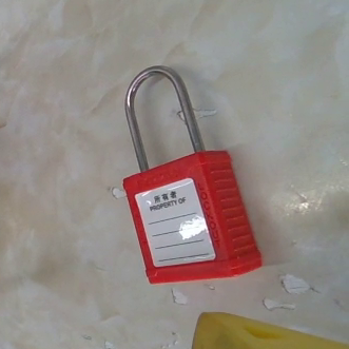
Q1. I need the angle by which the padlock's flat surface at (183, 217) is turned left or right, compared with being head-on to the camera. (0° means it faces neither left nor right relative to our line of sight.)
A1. Left by 33°

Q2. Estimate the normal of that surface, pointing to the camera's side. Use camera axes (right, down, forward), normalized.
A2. x=-0.55, y=0.05, z=-0.83

